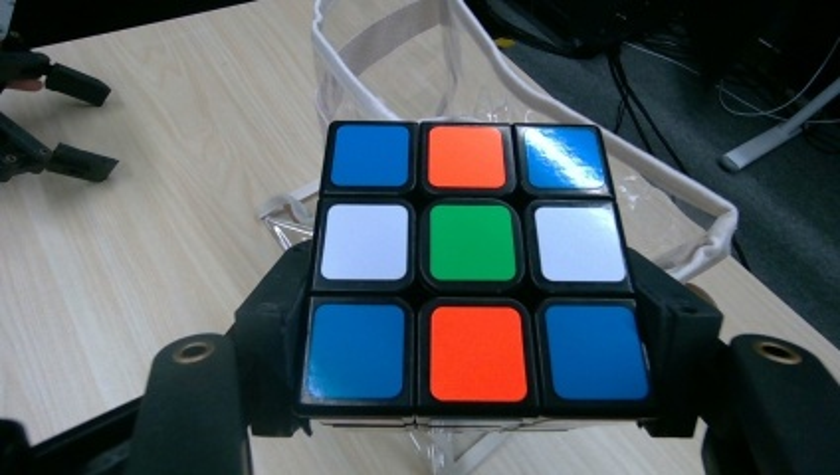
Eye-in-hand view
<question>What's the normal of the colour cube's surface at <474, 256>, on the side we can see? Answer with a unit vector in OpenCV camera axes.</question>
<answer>(0.01, -0.47, -0.88)</answer>
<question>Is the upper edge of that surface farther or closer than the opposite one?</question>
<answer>Farther.</answer>
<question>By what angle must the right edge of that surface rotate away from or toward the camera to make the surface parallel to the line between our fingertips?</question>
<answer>0 deg.</answer>
